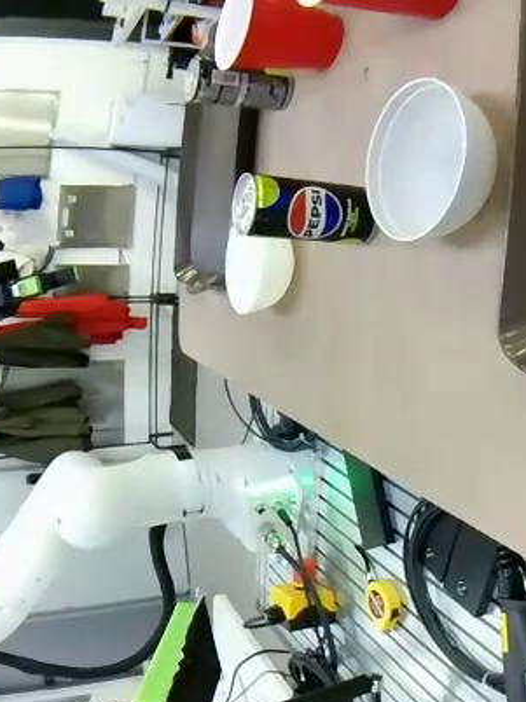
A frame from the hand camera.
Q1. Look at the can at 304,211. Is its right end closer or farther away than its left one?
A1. farther away

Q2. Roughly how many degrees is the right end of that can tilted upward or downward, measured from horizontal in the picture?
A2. down by 8 degrees

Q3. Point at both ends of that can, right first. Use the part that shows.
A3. 376,222 and 232,201

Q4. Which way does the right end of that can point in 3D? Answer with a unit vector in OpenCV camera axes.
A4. x=0.93, y=0.03, z=0.36

